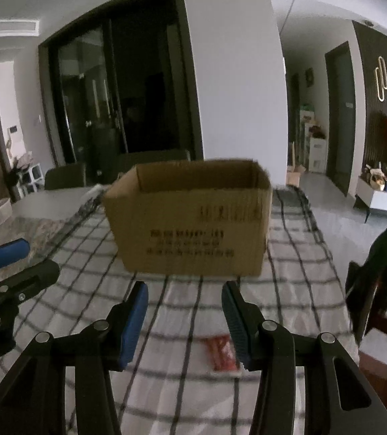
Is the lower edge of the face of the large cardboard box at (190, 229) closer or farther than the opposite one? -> farther
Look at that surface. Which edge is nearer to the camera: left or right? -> the right edge
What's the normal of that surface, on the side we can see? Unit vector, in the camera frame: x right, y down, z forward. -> (-0.13, 0.53, -0.84)
